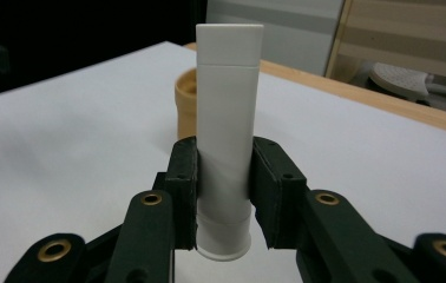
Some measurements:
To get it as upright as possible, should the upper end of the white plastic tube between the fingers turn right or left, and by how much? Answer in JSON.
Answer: {"turn": "left", "degrees": 1}
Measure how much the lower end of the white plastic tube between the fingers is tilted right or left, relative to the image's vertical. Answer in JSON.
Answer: {"direction": "left", "degrees": 3}
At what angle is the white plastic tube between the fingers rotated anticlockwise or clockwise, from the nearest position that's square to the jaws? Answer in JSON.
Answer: {"direction": "none", "degrees": 0}
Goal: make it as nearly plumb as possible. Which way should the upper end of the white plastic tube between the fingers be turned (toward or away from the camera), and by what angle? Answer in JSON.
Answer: {"turn": "toward", "degrees": 19}
